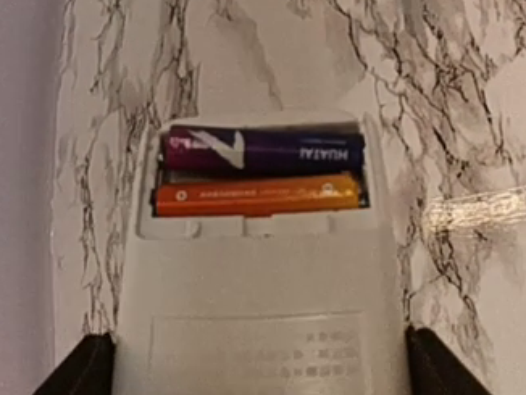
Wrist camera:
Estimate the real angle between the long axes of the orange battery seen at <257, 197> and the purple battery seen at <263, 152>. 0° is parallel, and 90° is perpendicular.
6 degrees

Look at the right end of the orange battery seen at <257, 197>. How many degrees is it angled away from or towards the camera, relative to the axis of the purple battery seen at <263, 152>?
towards by 3 degrees

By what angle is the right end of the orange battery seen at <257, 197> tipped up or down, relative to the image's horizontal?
up by 3 degrees

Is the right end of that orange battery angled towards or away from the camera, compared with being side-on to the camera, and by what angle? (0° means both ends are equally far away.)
towards by 6 degrees

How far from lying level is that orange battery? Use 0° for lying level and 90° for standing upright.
36 degrees

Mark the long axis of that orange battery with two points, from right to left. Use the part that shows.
<359, 190> and <155, 202>

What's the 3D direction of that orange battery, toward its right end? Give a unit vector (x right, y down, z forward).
(0.99, -0.06, -0.09)

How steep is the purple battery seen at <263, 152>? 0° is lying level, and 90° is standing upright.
40 degrees

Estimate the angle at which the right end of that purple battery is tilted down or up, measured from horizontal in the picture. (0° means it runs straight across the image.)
down by 1 degree

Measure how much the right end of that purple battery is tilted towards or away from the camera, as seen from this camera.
towards by 2 degrees

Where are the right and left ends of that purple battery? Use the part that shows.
<363, 153> and <163, 150>

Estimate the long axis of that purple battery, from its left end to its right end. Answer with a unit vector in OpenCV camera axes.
(1.00, 0.02, -0.03)

